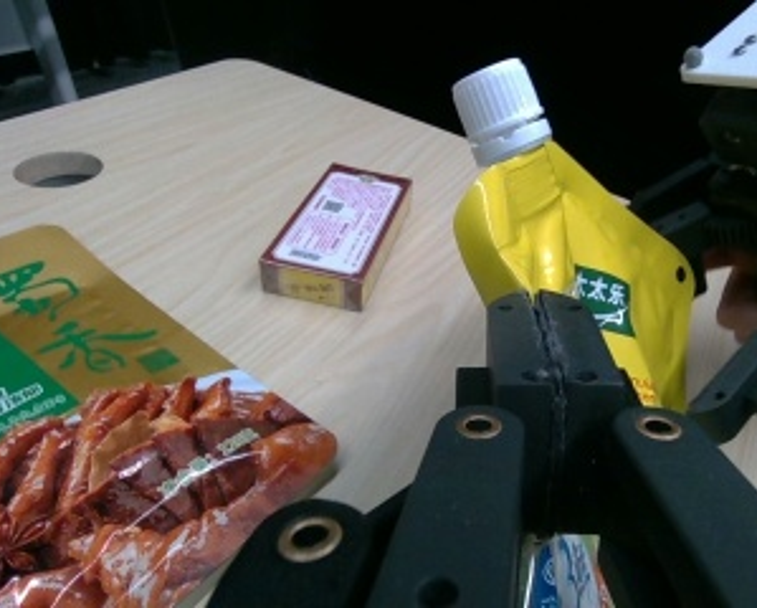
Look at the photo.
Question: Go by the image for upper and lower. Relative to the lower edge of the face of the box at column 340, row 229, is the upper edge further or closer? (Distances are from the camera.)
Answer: Further

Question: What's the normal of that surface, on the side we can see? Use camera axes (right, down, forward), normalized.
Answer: x=0.06, y=-0.74, z=-0.68

